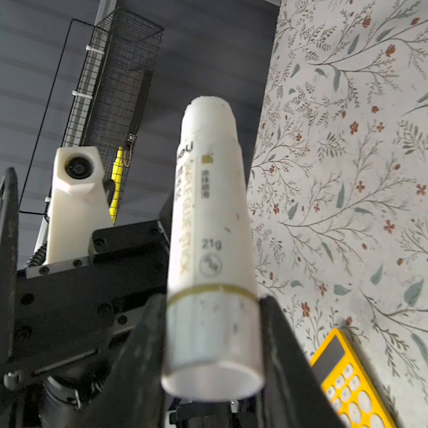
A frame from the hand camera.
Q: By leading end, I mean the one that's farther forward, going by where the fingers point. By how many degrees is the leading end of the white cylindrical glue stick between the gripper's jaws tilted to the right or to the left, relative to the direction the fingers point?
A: to the left by 1°
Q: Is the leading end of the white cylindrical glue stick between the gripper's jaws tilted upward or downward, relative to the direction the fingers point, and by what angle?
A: upward by 12°
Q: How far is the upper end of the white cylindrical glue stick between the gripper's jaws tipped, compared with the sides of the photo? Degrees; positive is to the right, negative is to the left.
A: -2
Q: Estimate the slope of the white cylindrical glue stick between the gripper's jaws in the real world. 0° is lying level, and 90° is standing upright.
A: 4°
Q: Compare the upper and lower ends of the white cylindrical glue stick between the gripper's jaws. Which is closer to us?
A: the lower end
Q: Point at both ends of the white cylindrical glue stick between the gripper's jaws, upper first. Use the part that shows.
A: (x=208, y=96) and (x=216, y=401)
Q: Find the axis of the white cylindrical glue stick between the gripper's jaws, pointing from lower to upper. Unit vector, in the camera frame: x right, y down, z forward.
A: (-0.03, -0.80, 0.60)
